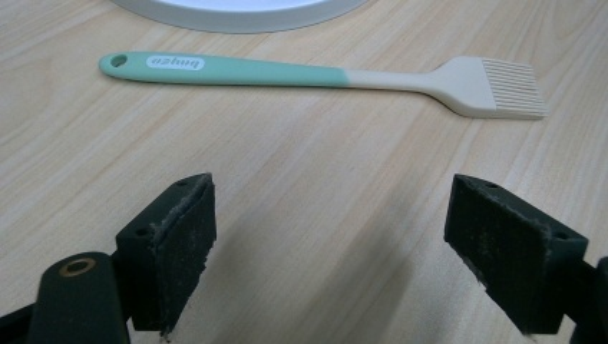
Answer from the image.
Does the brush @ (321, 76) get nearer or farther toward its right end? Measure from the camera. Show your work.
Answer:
Ends: right (552, 92); left (99, 63)
Axis, left to right (right, down, forward): (1.00, 0.04, 0.07)
Result: farther
